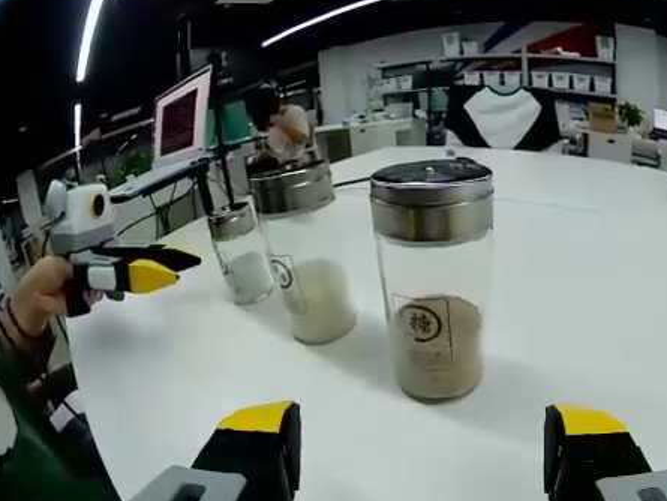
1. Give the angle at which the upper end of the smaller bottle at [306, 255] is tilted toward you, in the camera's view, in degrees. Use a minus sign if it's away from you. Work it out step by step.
Ends: upper [287, 168]; lower [331, 341]
Axis, lower to upper (right, down, forward): [-0.20, -0.91, -0.36]
Result: 22
